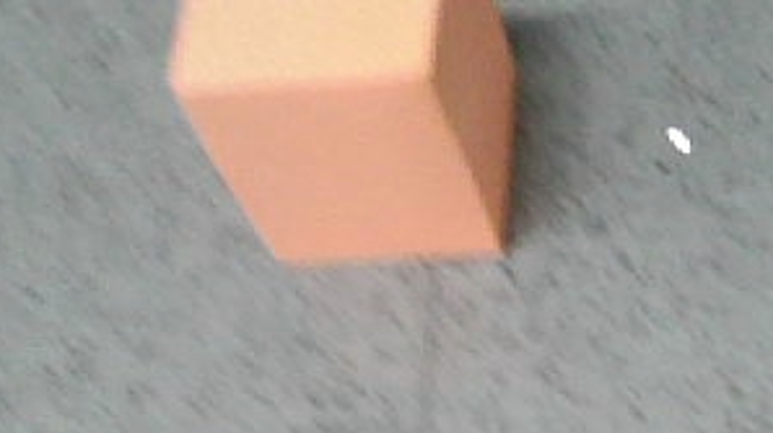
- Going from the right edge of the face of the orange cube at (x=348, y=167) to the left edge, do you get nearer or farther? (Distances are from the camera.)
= farther
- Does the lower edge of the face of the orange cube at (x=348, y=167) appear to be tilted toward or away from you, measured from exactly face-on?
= away
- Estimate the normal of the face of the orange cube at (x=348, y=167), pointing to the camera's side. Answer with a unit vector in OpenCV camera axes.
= (-0.12, 0.78, -0.62)
